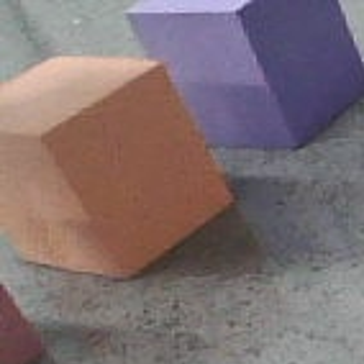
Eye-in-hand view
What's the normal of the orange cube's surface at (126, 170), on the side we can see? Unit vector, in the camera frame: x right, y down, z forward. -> (0.61, 0.04, -0.79)
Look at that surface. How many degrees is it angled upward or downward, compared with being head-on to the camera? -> down by 3°
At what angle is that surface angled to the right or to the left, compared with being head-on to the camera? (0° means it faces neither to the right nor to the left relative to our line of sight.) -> right by 36°
